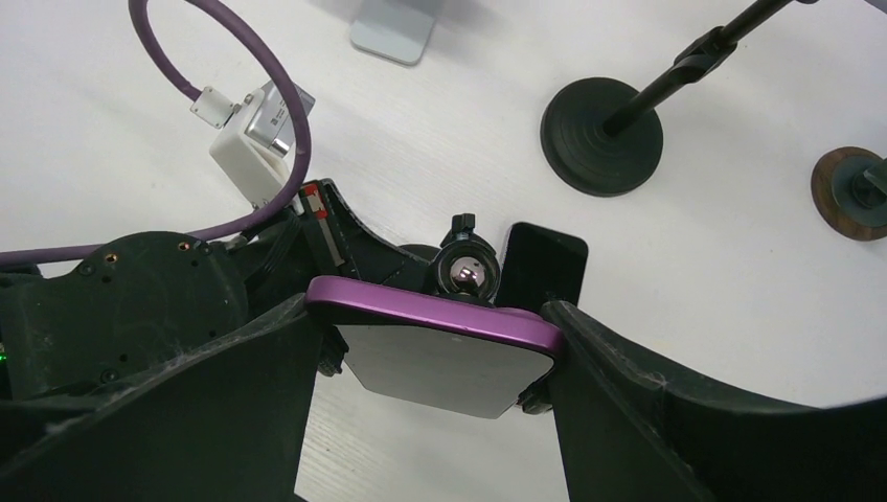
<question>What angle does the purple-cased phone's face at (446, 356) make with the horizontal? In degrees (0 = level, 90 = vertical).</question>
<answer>72 degrees</answer>
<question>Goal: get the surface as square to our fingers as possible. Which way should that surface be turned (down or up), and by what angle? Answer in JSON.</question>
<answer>{"turn": "up", "degrees": 9}</answer>
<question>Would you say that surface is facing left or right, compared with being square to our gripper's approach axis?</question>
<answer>left</answer>
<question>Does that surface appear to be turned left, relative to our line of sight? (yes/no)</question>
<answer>yes</answer>
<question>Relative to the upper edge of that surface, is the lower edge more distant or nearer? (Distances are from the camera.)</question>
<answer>more distant</answer>
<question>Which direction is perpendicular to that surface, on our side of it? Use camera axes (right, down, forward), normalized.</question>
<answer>(-0.17, 0.85, -0.50)</answer>
